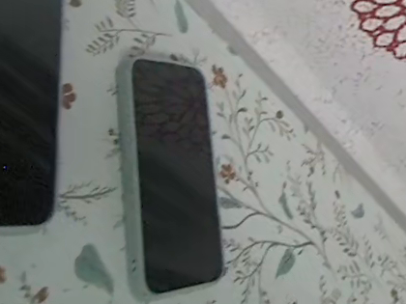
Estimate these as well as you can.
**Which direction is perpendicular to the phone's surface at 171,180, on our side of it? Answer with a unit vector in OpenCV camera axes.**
(0.73, -0.26, -0.63)

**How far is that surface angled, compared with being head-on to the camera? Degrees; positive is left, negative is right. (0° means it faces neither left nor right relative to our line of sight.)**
-47

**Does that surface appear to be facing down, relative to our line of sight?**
no

